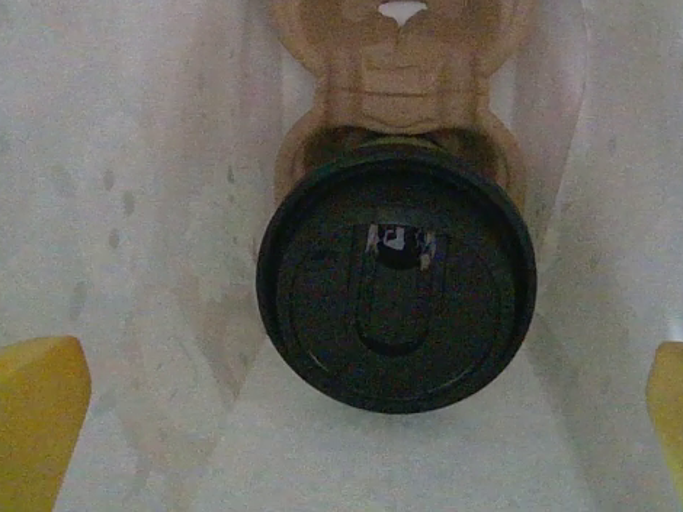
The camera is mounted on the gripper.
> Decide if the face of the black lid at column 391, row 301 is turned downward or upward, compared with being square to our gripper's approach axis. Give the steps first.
Normal (right, down, forward): (-0.14, 0.37, -0.92)
Fingers: (0.04, -0.59, 0.81)
Result: up
